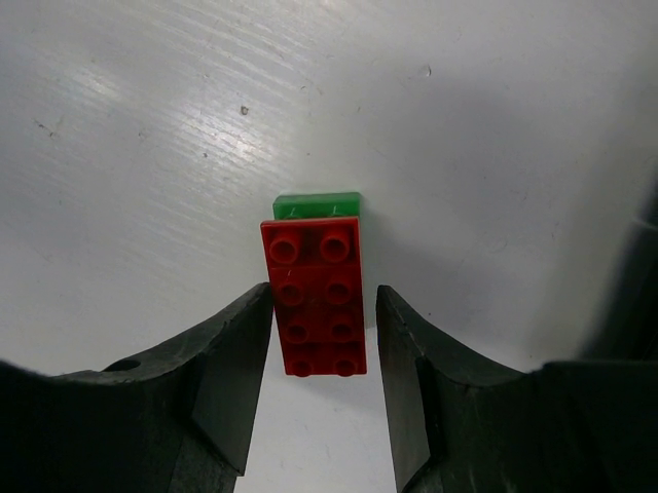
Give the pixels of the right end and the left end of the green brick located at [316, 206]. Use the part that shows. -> [359, 204] and [273, 208]
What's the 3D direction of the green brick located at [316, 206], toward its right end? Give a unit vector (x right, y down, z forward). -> [0.99, -0.03, -0.12]
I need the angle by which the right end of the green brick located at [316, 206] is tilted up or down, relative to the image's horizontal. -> up by 2 degrees
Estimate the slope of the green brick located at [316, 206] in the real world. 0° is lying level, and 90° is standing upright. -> 1 degree
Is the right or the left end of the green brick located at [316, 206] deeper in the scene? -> left
